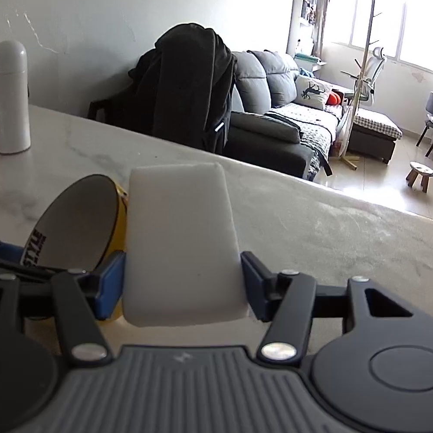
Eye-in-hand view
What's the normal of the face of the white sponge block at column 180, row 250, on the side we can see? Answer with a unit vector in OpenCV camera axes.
[0.04, -0.41, -0.91]
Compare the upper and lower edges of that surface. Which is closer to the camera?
Lower
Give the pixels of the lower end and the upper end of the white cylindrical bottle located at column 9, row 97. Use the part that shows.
column 15, row 153 and column 5, row 41
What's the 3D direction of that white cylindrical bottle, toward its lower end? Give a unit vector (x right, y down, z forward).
[-0.09, 0.85, 0.53]
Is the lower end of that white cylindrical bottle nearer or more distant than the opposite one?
More distant
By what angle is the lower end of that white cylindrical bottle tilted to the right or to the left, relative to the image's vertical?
Right by 5 degrees
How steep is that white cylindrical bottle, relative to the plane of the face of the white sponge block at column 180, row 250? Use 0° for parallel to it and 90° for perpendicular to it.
56 degrees
